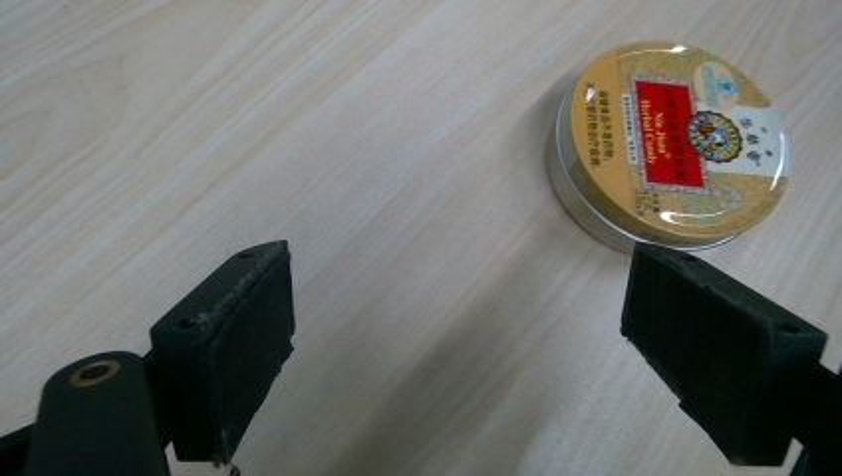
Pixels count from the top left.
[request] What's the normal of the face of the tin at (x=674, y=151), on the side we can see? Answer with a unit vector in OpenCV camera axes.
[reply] (0.07, -0.31, -0.95)
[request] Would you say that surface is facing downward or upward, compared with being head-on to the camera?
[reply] up
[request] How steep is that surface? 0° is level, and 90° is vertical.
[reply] 1°
